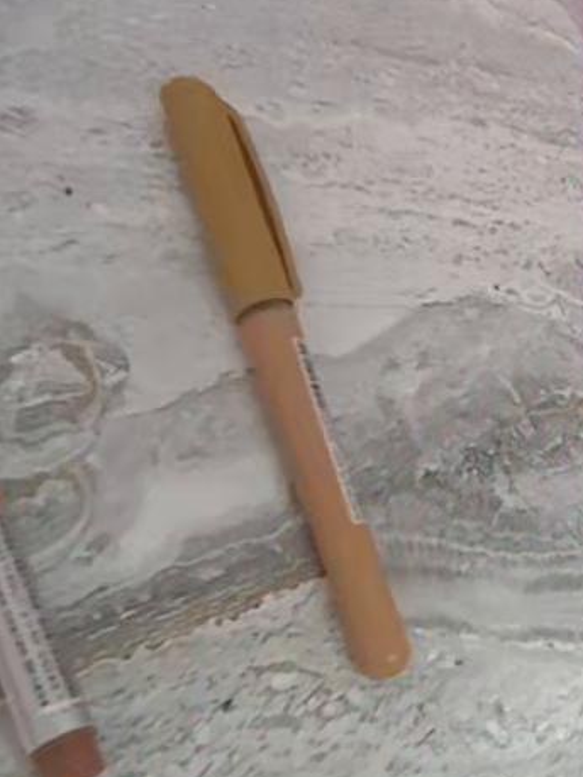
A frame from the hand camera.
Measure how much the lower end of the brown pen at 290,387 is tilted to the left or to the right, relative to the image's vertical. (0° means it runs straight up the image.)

18° right.

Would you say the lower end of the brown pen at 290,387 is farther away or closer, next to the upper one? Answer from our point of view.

Closer.

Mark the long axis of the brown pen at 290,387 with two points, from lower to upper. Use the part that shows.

384,679 and 190,76

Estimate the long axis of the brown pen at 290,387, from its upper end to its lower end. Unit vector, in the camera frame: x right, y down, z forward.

(0.28, 0.88, -0.38)

